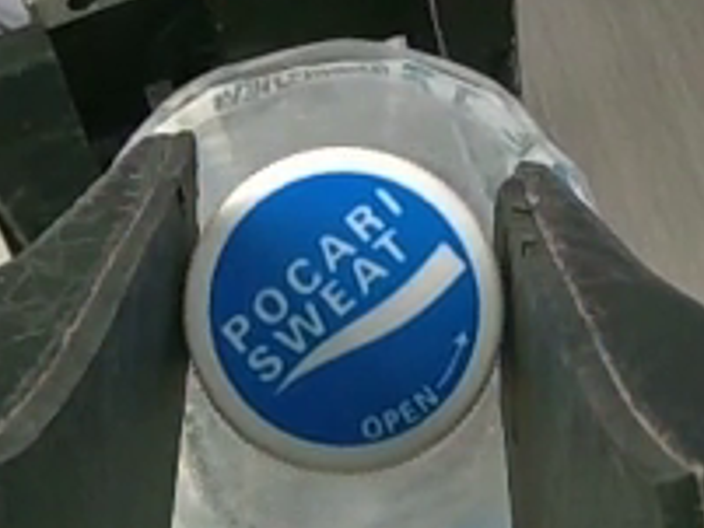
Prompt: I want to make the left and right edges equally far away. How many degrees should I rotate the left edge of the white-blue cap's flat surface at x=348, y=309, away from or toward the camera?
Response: Turn it away from the camera by 1°

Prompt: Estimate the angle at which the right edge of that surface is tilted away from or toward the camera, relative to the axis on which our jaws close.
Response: Away from the camera by 1°

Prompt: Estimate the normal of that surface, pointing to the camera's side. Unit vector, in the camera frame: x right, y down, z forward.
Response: (0.01, -0.01, -1.00)

